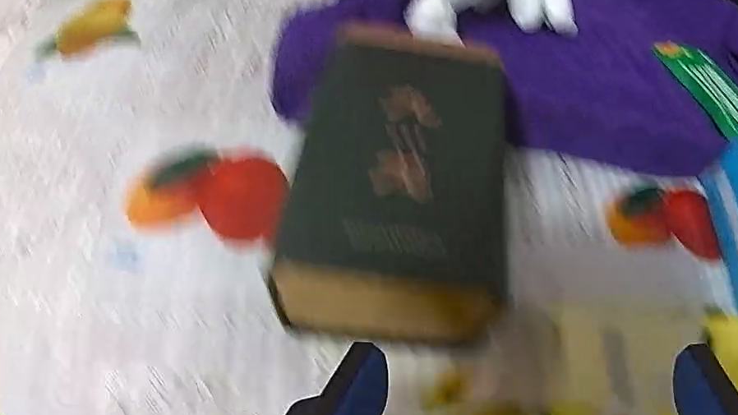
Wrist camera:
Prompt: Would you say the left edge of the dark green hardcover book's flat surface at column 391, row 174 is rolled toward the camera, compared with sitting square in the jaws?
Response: Yes.

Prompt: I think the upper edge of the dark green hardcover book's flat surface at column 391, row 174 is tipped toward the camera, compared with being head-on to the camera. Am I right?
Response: No.

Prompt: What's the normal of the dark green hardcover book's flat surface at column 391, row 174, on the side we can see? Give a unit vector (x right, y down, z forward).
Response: (0.03, -0.54, -0.84)

